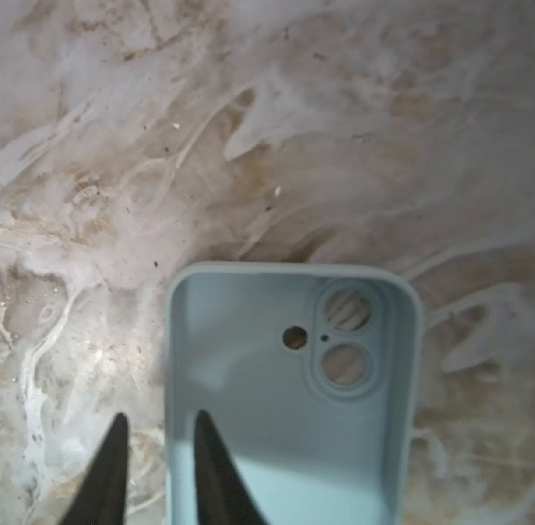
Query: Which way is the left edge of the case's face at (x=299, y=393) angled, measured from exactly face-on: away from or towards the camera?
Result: Towards the camera
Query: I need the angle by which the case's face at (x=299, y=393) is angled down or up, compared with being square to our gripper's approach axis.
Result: 20° up
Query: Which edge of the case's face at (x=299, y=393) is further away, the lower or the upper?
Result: The lower edge
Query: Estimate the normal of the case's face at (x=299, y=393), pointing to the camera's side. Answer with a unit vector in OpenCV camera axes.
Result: x=0.14, y=0.12, z=-0.98
